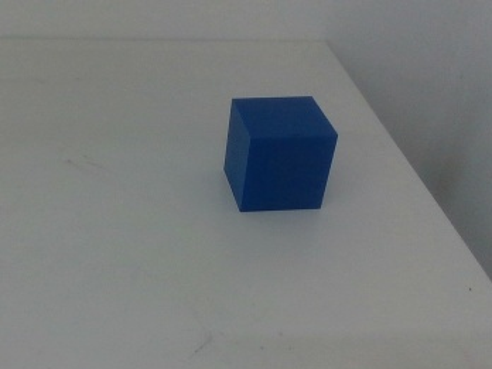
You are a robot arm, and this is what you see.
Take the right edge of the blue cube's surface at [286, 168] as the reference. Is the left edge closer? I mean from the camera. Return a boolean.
True

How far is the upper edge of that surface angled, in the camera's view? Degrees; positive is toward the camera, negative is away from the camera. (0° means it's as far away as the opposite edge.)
36

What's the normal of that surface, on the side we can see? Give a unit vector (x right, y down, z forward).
x=0.20, y=0.59, z=-0.78

